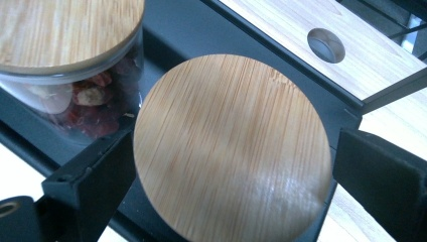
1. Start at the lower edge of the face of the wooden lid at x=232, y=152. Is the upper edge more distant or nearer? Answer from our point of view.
More distant.
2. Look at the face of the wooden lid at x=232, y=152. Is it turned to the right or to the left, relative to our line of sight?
Right.
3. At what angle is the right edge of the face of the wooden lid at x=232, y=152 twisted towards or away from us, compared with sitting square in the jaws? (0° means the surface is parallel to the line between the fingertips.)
Away by 13 degrees.
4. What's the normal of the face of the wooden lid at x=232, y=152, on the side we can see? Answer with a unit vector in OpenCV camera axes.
[0.23, -0.36, -0.91]
